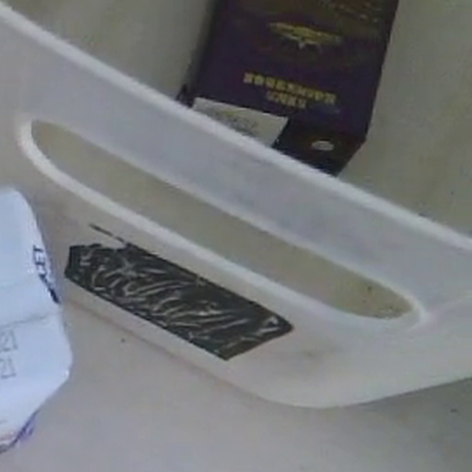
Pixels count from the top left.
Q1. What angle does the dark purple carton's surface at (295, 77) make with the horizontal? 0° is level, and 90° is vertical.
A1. 3°

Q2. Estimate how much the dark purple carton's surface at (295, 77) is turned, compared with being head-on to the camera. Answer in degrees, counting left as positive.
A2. -17

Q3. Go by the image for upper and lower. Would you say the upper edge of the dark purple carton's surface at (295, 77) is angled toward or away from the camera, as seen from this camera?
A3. Away

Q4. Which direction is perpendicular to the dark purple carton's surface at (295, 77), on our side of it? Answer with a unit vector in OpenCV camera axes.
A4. [0.22, -0.32, -0.92]

